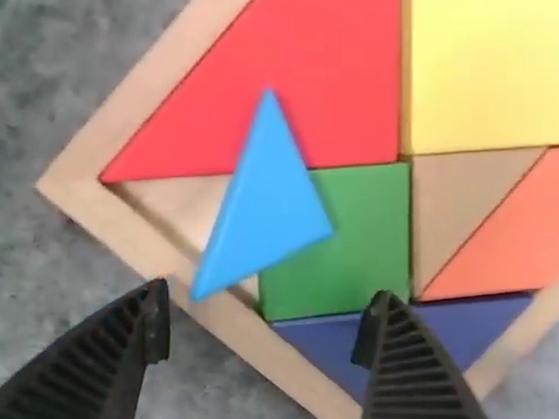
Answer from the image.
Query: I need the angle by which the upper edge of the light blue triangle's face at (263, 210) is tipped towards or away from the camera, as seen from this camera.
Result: 7° towards
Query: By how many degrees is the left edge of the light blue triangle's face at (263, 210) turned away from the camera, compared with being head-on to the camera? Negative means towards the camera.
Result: -13
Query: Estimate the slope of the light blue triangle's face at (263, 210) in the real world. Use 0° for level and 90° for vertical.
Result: 2°
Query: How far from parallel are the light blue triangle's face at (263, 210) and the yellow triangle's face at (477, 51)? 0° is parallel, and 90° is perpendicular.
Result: 2°
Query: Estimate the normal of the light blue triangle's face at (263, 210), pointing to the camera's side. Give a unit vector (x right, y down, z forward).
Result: [0.25, 0.12, -0.96]
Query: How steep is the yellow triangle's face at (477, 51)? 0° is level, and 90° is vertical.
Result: 2°
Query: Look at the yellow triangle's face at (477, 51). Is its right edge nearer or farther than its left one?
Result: farther
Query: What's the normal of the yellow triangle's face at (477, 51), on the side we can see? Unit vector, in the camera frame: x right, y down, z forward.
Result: [0.21, 0.13, -0.97]
